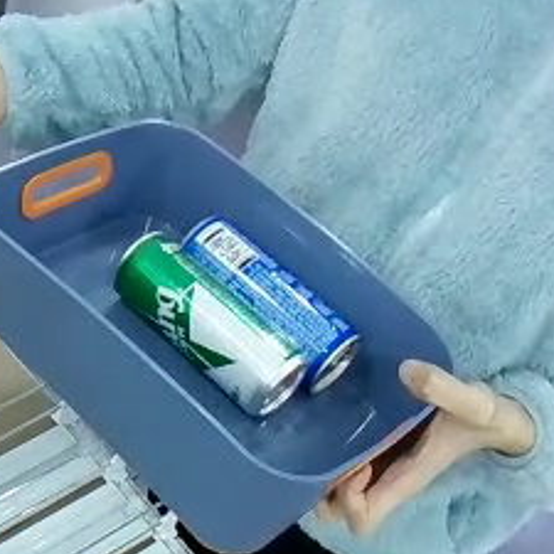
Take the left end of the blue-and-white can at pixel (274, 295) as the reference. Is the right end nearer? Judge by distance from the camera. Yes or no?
yes
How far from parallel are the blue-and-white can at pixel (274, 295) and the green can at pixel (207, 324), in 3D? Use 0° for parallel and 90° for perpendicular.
1°
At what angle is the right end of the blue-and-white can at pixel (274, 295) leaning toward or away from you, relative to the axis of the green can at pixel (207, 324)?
away from me by 1°
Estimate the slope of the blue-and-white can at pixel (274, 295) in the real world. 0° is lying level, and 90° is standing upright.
3°
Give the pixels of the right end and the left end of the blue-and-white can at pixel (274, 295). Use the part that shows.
(351, 364) and (195, 228)
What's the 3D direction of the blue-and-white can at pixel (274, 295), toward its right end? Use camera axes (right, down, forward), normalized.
x=0.74, y=0.63, z=-0.25
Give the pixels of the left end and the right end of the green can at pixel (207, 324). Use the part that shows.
(124, 255) and (289, 397)
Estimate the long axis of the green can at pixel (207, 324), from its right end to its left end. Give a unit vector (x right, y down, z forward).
x=-0.74, y=-0.61, z=0.26
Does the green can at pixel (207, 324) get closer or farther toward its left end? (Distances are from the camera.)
farther
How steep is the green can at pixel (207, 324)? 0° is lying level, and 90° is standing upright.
2°
